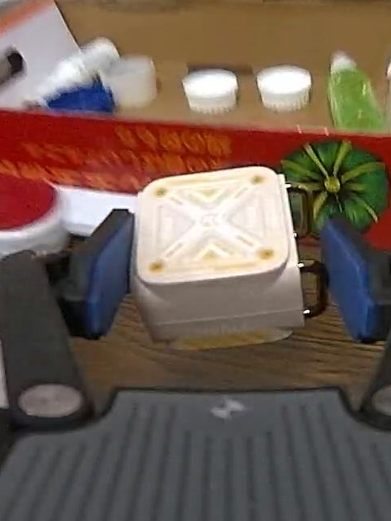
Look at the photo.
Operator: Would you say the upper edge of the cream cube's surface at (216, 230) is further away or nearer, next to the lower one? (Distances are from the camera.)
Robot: further away
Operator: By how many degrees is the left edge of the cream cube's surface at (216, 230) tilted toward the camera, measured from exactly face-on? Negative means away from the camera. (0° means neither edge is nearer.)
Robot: -4
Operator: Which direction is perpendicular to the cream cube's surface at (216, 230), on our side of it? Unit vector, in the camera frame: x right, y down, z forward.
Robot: [-0.07, -0.70, -0.71]
